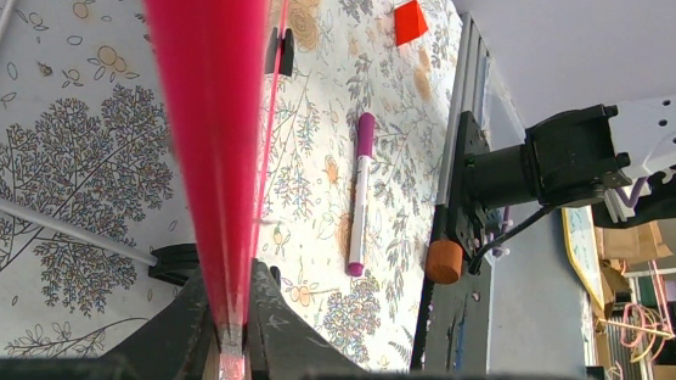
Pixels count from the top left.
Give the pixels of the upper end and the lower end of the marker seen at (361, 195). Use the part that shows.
(367, 113) and (354, 276)
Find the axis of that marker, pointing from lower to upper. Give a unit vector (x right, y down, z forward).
x=0.09, y=-0.85, z=0.51
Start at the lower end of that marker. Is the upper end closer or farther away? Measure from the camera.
farther away
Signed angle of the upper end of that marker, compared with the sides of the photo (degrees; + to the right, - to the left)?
5
